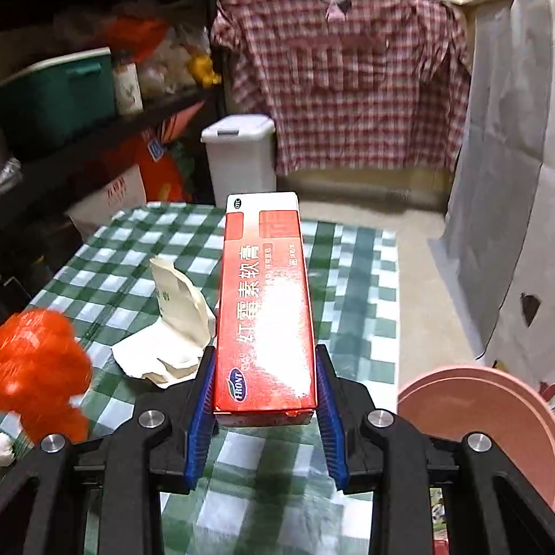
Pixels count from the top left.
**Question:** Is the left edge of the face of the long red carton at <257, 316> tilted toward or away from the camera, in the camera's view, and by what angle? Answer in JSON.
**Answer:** {"direction": "away", "degrees": 5}

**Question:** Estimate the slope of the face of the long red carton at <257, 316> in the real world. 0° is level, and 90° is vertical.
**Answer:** 15°

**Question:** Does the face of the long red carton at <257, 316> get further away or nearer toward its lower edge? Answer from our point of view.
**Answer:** nearer

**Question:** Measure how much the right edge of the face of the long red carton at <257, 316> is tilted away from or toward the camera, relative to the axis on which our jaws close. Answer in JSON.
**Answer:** {"direction": "toward", "degrees": 3}

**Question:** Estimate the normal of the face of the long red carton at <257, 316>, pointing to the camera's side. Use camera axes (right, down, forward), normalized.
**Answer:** x=-0.02, y=-0.58, z=-0.81

